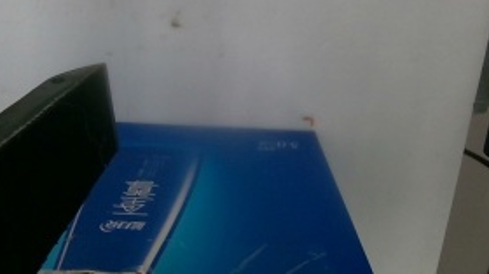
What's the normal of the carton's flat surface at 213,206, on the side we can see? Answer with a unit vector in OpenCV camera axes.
x=0.04, y=-0.89, z=-0.45
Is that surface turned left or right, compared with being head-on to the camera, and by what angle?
0°.
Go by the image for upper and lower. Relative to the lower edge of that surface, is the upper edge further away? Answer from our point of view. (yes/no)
Yes.
